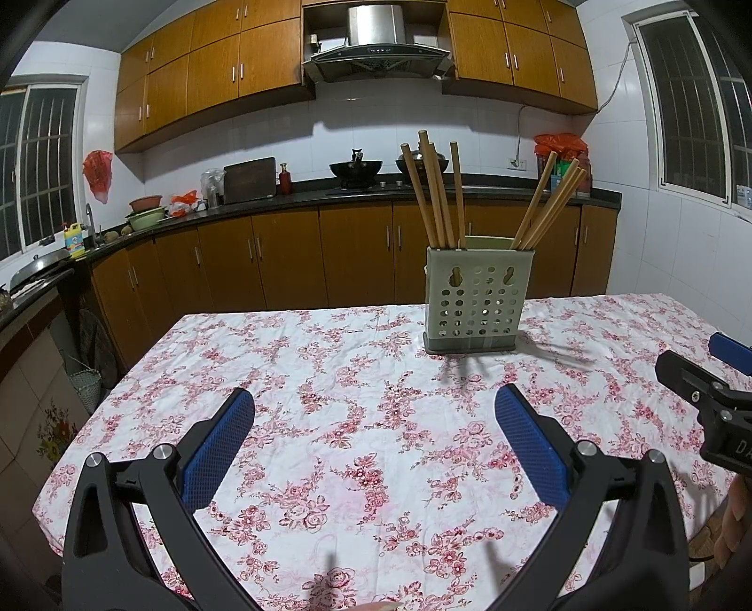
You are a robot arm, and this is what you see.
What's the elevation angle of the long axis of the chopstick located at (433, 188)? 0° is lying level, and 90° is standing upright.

60°

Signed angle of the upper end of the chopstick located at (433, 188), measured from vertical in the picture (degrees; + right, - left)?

-11

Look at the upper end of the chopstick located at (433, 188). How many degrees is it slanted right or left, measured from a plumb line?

Left by 10°

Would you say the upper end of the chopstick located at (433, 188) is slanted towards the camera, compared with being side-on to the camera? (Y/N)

Y

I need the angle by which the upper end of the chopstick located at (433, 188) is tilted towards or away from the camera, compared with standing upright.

Towards the camera by 29°

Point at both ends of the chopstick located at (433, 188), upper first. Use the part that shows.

(420, 130) and (443, 248)

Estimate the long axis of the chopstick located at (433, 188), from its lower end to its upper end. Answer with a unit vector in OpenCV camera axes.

(-0.27, -0.59, -0.76)

